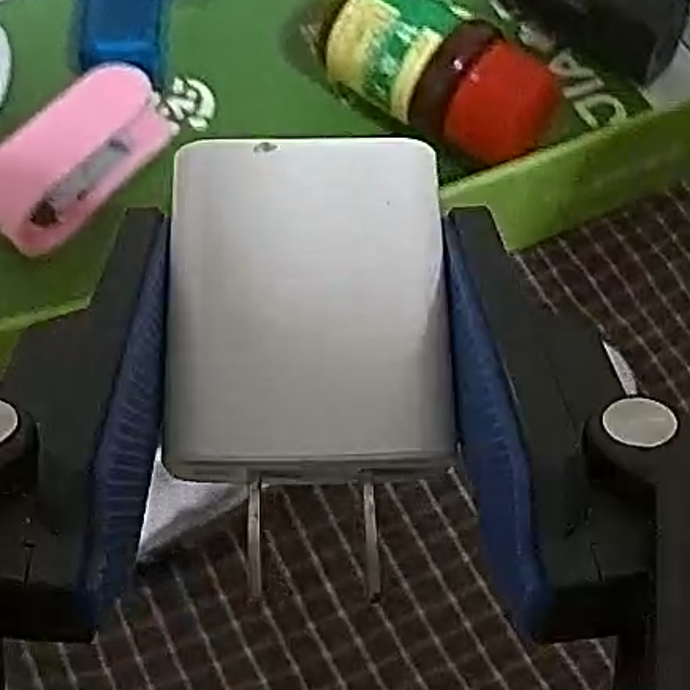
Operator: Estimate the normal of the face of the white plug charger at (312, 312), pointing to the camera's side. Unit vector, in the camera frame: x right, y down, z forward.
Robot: x=0.07, y=-0.21, z=-0.97
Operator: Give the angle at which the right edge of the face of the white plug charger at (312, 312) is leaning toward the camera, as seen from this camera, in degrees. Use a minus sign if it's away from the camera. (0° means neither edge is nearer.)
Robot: -2
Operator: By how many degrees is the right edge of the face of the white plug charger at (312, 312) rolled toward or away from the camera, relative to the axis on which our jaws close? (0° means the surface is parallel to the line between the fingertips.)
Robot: 0 deg
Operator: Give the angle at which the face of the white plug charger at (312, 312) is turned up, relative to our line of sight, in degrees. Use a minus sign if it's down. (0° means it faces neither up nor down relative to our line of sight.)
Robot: 14
